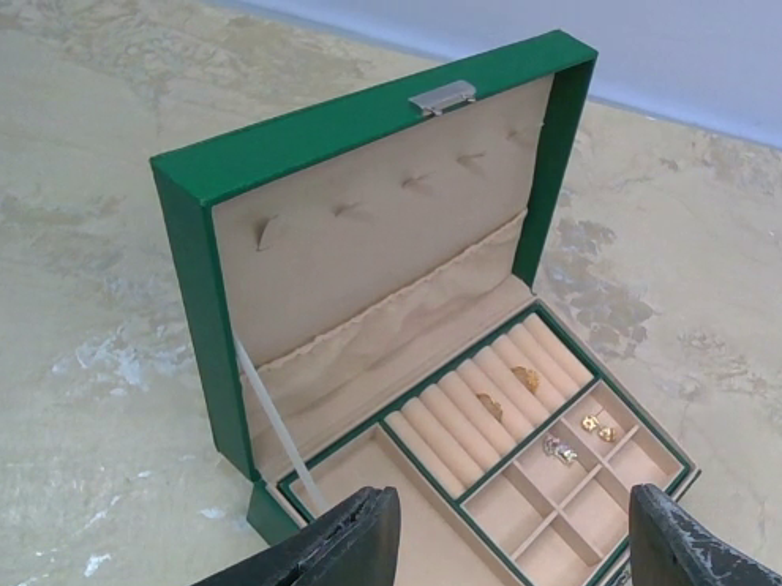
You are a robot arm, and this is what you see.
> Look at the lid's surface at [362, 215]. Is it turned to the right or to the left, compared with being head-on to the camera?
right
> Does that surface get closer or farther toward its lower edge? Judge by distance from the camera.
farther
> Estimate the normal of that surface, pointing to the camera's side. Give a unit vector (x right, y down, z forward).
(0.69, 0.53, -0.49)
